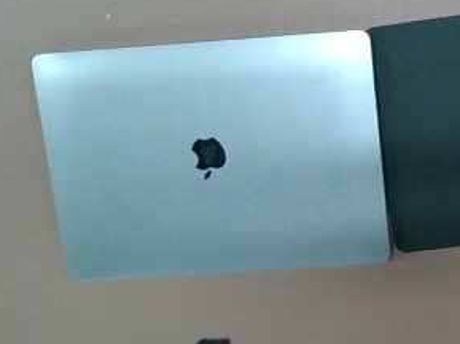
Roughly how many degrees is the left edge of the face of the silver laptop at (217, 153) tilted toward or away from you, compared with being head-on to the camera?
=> away from me by 22°
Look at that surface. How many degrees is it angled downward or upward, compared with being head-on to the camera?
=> downward by 12°
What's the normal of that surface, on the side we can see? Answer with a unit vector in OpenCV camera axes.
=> x=-0.35, y=0.21, z=-0.91
